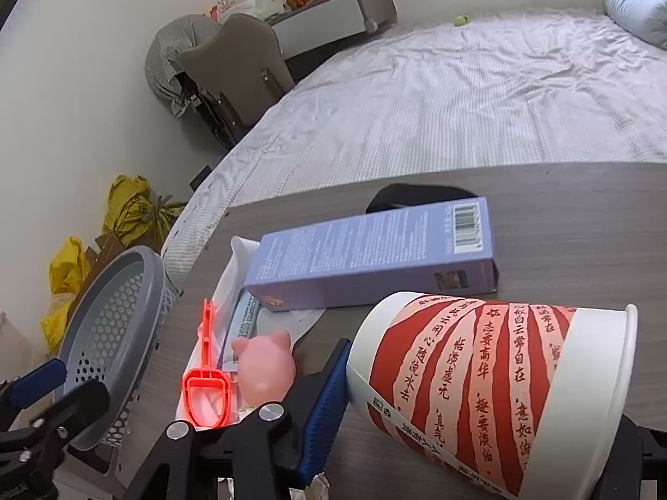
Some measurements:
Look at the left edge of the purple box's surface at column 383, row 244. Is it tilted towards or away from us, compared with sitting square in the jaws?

away

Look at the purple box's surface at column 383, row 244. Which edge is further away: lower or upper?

upper

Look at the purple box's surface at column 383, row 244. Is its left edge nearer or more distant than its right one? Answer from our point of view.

more distant

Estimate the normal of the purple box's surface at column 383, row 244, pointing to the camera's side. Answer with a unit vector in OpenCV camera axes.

x=-0.43, y=-0.61, z=-0.66

